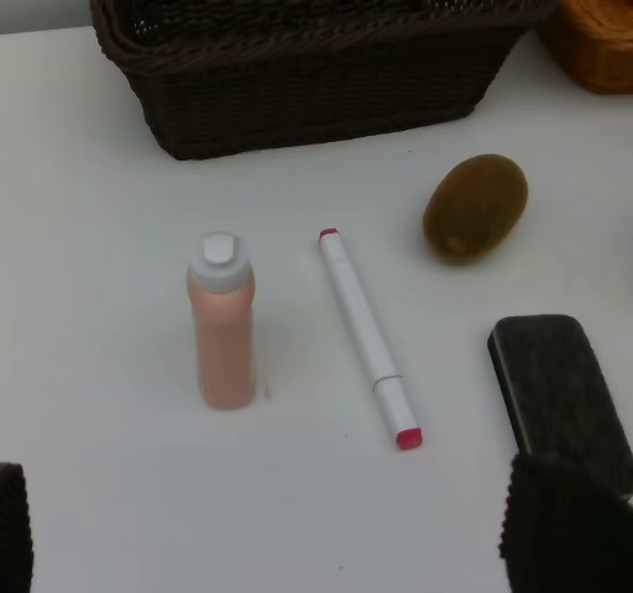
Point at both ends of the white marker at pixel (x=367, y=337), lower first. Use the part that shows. (x=411, y=448) and (x=325, y=229)
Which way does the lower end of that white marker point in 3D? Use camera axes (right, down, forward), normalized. (0.28, 0.78, -0.56)
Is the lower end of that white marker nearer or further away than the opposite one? Nearer
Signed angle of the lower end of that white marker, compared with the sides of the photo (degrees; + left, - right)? -21
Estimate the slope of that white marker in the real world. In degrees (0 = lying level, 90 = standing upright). 0°
